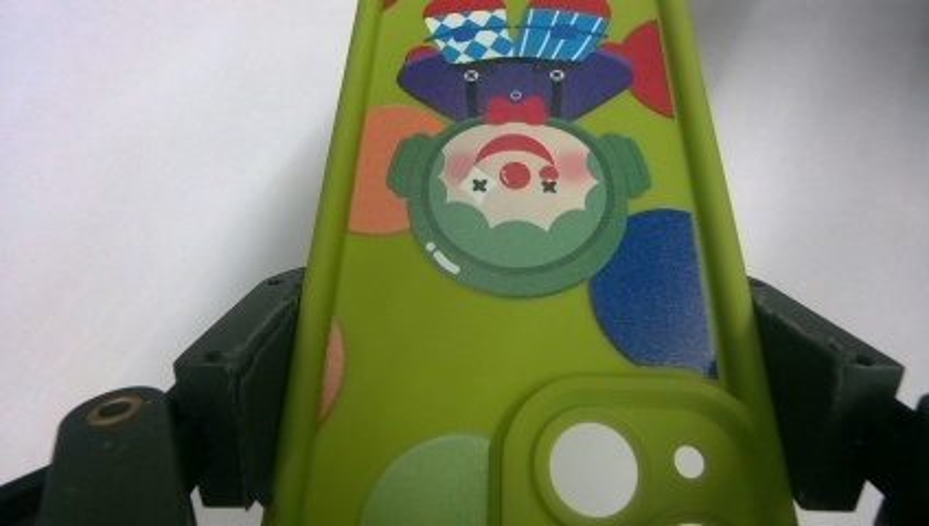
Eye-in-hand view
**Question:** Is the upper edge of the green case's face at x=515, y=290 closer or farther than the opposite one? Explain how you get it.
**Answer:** Normal (right, down, forward): [-0.04, -0.37, -0.93]
Result: Farther

